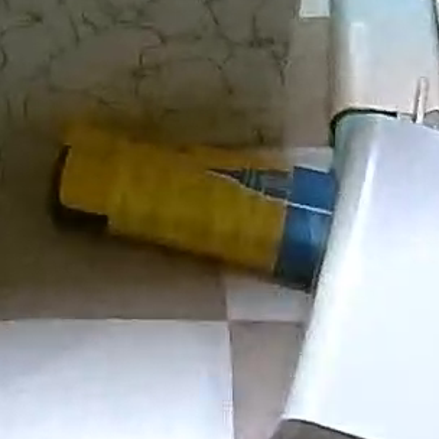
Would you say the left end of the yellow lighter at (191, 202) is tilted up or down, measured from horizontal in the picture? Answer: up
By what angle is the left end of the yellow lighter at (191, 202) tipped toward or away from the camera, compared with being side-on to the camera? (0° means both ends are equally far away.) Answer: 4 degrees away from the camera
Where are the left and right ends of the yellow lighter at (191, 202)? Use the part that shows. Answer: (54, 167) and (327, 238)
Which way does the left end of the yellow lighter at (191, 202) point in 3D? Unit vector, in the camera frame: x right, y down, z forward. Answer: [-0.97, -0.24, 0.03]
